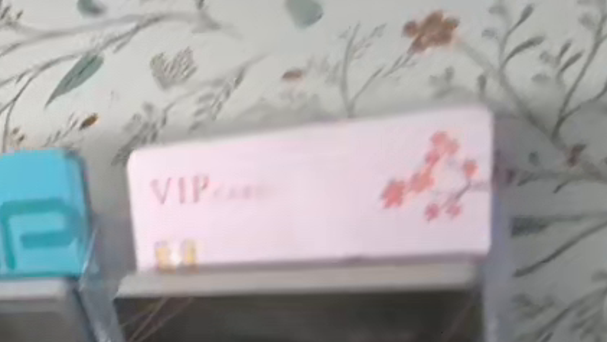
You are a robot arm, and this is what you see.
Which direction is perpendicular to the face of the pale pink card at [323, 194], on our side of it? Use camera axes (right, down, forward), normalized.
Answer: x=-0.25, y=0.11, z=-0.96
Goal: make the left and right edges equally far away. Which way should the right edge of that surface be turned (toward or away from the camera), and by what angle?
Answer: Turn it 14 degrees away from the camera
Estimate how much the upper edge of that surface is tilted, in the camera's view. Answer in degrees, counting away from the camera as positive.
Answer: -8
